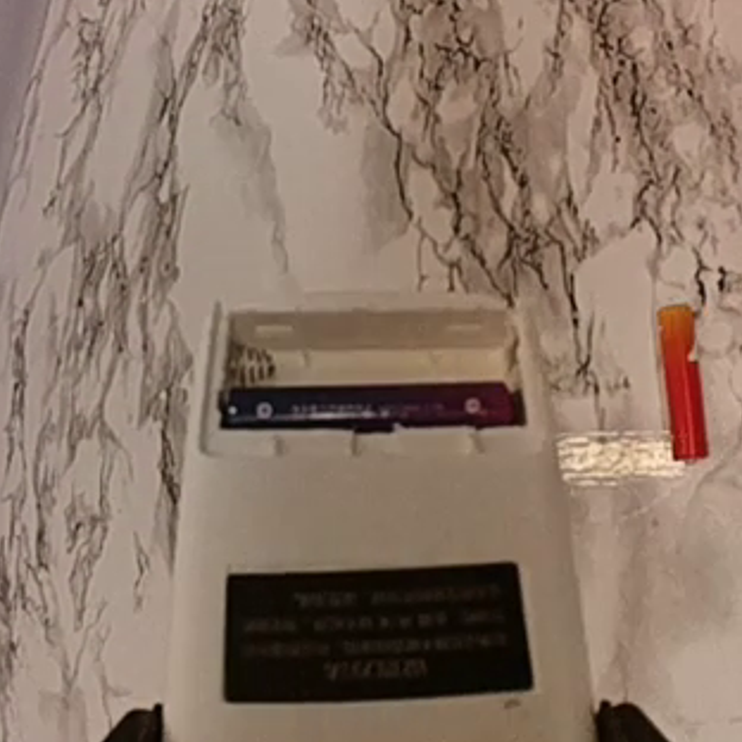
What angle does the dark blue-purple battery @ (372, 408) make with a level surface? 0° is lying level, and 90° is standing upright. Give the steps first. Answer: Ends: left (222, 412); right (522, 403)
Axis, right to left (right, down, forward): x=-1.00, y=0.03, z=-0.04
Up: x=-0.62, y=-0.16, z=-0.77
Result: 41°
